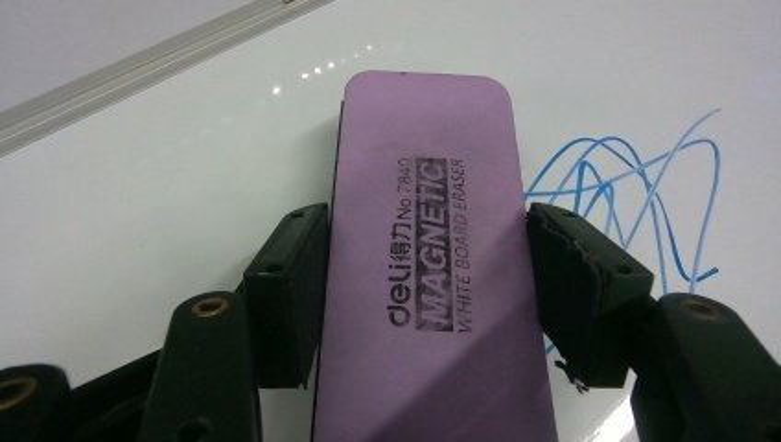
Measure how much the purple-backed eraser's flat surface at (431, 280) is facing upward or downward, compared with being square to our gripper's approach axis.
43 degrees up
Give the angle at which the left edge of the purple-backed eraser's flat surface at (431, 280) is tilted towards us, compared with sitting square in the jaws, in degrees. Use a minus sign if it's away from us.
3
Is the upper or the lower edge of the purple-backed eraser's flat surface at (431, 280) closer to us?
Lower
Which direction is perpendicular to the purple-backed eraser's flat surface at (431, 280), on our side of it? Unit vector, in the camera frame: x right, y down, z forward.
(0.05, -0.42, -0.90)
